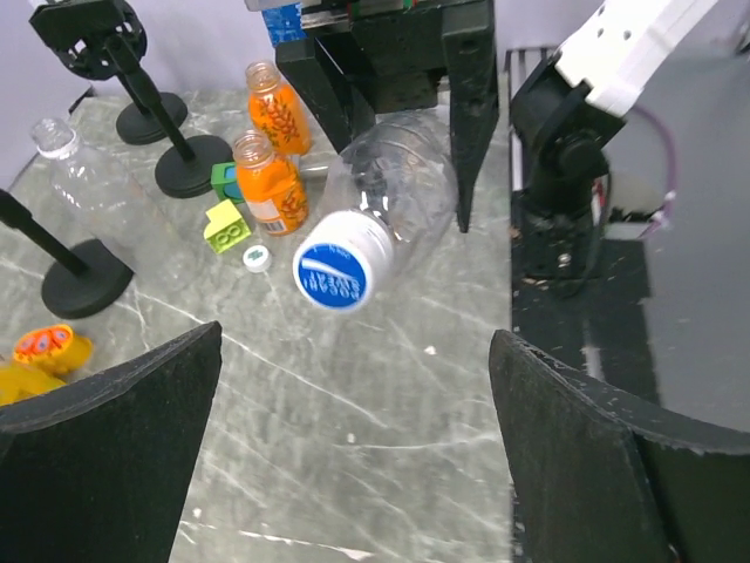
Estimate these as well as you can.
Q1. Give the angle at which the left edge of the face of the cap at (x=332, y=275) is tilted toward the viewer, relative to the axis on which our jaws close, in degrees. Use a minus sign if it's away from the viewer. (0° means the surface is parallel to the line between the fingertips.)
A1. -19

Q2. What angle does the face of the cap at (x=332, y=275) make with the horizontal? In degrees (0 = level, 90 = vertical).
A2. 65 deg

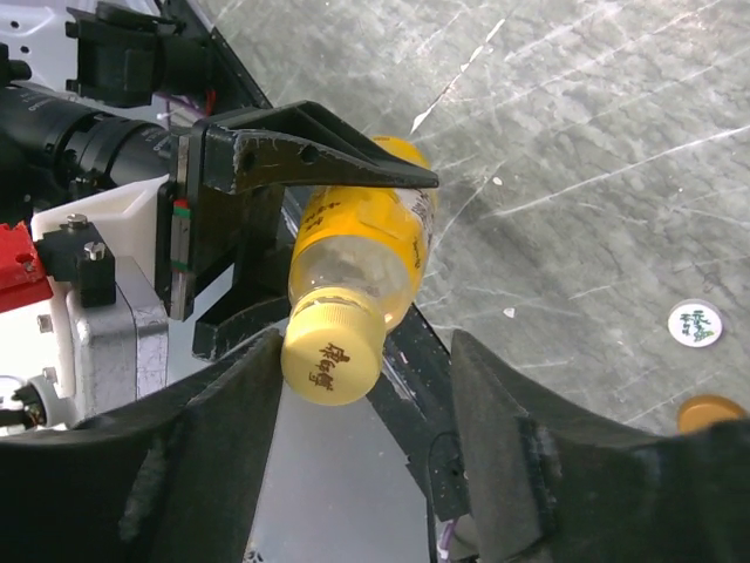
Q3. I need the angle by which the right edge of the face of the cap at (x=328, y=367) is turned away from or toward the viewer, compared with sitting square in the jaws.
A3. 6 deg toward

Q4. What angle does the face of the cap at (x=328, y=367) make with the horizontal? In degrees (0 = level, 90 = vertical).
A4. 30 deg

